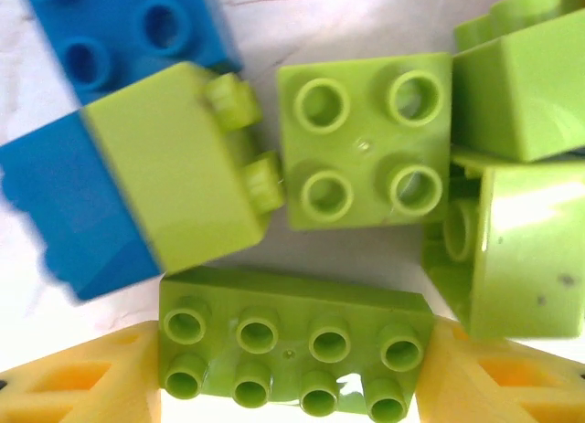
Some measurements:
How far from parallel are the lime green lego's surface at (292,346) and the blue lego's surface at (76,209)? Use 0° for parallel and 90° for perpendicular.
3°.

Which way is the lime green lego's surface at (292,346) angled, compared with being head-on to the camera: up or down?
Down.

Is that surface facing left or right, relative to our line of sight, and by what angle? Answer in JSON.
{"direction": "left", "degrees": 1}

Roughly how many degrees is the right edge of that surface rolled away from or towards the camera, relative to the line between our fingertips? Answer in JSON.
{"direction": "towards", "degrees": 2}

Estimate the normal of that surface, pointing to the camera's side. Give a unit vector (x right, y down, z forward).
x=-0.01, y=0.24, z=-0.97

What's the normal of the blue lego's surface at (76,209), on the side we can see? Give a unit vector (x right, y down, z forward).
x=-0.05, y=0.28, z=-0.96

